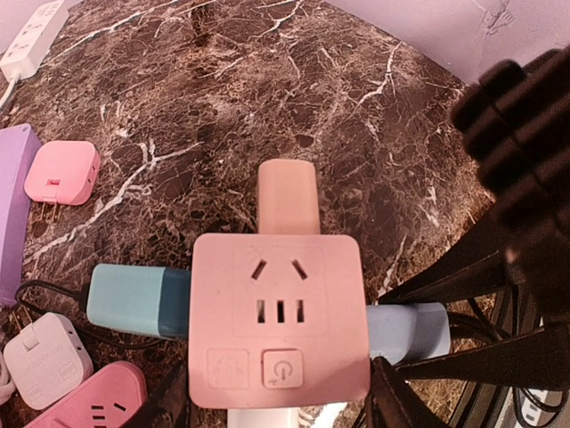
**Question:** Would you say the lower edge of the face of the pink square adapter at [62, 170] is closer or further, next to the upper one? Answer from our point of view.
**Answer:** Closer.

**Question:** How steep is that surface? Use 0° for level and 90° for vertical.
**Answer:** 2°.

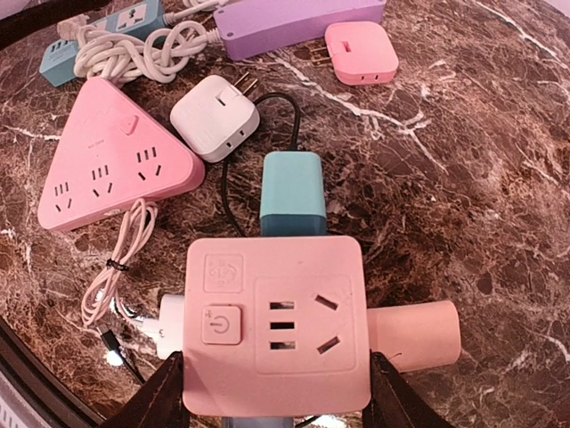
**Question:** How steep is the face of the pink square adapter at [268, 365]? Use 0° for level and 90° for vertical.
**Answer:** 12°.

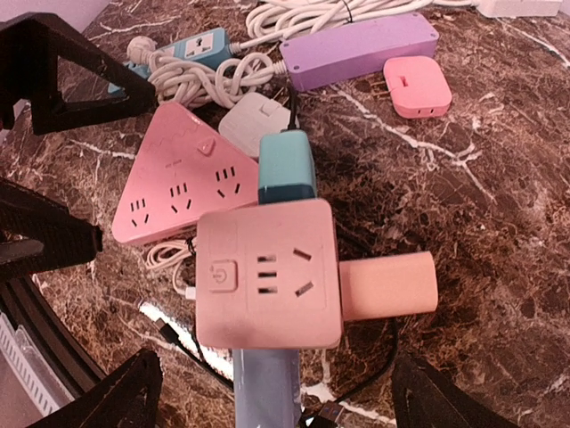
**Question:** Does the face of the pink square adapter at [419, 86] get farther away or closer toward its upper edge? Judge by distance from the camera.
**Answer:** Farther away.

